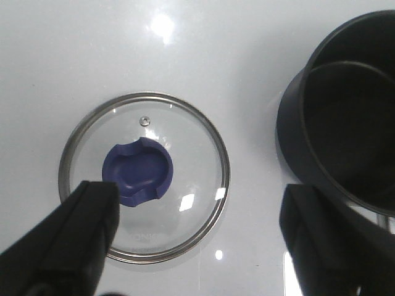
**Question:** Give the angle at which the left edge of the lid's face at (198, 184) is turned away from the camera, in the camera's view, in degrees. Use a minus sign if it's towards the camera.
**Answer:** -1

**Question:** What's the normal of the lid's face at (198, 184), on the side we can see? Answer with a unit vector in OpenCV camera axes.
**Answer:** x=0.02, y=-0.13, z=-0.99

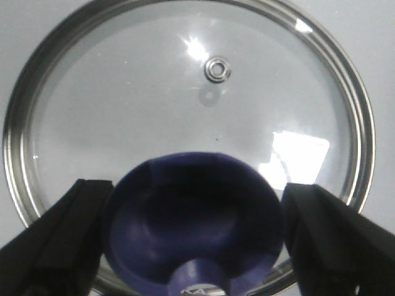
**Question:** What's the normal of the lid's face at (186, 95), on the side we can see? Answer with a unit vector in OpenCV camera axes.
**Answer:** x=0.01, y=0.35, z=-0.94

